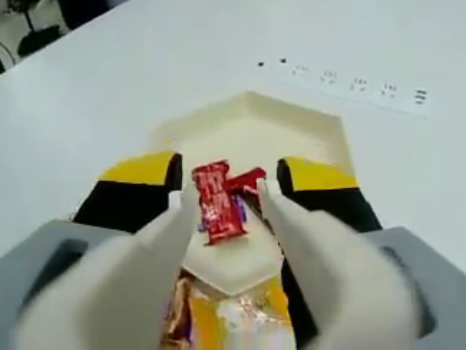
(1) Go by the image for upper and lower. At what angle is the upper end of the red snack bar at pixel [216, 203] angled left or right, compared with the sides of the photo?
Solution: 16° left
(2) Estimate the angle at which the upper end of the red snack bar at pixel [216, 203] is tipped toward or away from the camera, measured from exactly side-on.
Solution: 32° away from the camera
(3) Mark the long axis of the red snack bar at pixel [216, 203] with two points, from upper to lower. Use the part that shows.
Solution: [205, 165] and [227, 241]
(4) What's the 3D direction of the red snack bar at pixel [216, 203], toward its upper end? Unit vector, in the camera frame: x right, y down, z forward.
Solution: [-0.26, -0.77, 0.58]
